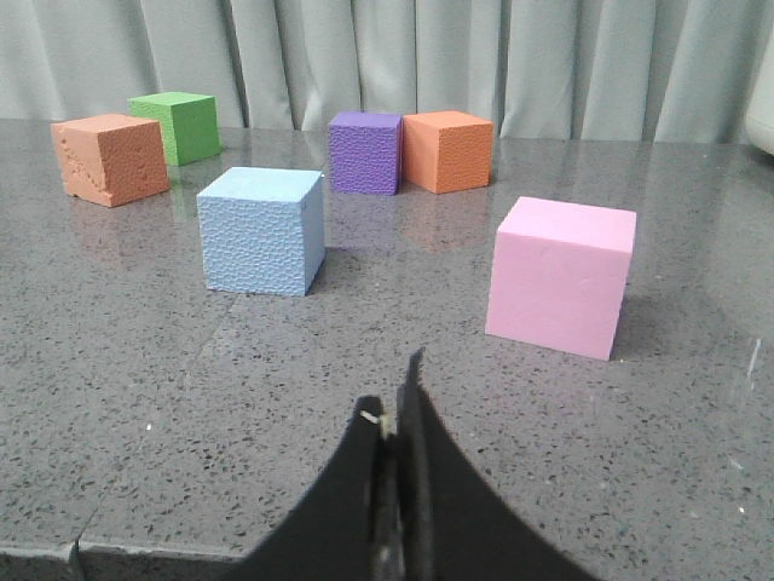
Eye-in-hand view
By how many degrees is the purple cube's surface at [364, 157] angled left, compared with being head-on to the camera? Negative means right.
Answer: 9
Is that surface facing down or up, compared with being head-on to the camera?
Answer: down
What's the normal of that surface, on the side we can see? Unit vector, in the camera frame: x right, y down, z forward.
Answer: [-0.13, 0.46, -0.88]
